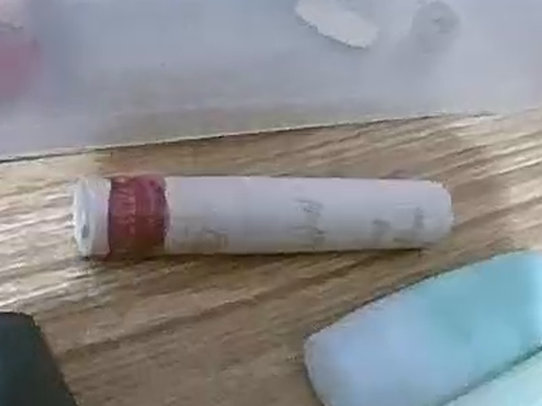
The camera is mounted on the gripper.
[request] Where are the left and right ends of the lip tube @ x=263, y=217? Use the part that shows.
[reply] x=71, y=219 and x=454, y=214
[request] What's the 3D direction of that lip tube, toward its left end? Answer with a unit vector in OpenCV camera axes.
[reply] [-0.88, 0.01, -0.47]
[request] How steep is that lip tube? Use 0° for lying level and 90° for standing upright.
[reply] 1 deg
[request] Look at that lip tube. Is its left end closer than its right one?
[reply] yes
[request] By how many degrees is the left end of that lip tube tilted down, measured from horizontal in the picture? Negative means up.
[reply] 1
